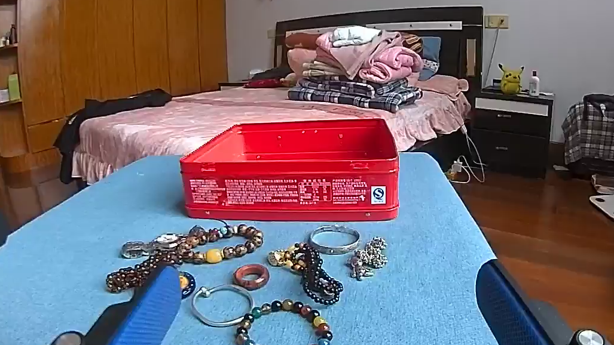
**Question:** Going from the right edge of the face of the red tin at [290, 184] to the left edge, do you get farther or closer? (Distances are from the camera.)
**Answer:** farther

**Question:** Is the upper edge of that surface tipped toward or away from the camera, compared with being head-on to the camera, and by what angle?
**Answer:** toward by 20°

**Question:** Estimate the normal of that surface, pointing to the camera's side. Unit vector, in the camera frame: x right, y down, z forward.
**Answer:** (-0.13, 0.30, -0.94)

